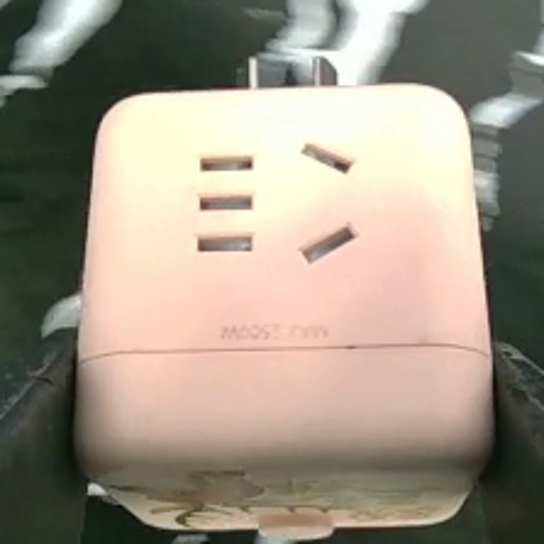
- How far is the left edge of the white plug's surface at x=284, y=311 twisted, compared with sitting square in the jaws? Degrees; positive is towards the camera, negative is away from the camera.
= -2
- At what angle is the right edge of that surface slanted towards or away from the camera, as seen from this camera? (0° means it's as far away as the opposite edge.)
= towards by 3°
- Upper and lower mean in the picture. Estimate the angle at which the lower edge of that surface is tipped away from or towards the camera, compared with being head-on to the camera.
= towards by 17°
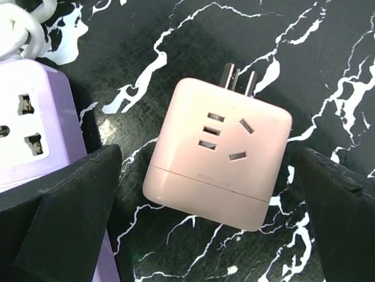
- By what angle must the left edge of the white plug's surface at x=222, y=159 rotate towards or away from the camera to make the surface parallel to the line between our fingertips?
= turn it away from the camera by 8°
